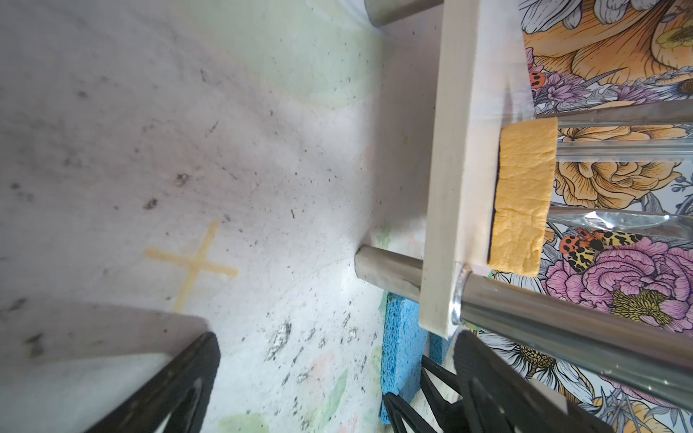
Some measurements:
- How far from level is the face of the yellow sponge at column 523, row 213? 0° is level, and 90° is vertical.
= 84 degrees
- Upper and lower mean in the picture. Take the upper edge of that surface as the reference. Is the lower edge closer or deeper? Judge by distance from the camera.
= deeper
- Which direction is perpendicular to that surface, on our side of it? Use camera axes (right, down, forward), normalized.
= x=-0.53, y=0.22, z=-0.82
